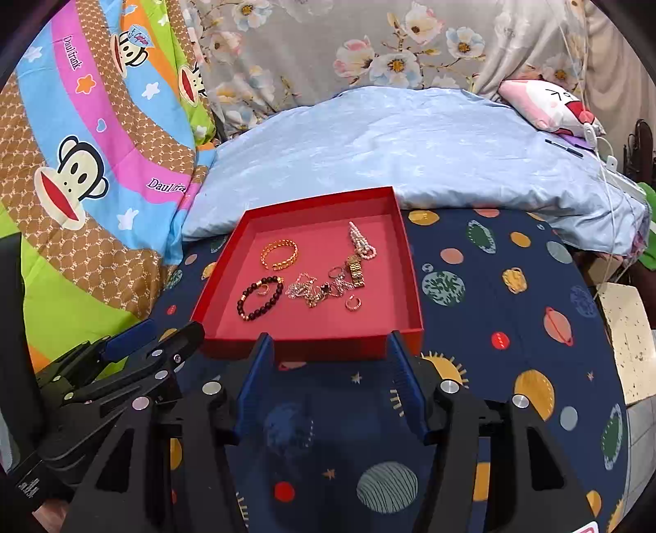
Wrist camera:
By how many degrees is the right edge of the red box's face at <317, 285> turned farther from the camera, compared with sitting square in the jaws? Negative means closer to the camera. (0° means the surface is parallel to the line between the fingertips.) -12
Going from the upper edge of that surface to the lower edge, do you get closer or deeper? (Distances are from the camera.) closer
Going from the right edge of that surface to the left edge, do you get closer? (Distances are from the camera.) no
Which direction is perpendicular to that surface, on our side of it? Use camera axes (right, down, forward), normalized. x=-0.21, y=-0.69, z=-0.70
